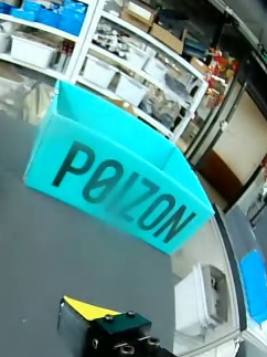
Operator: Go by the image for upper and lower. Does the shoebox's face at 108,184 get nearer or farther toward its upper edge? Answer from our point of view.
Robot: nearer
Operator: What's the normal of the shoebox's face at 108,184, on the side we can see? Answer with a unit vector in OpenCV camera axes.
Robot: (0.16, 0.55, -0.82)
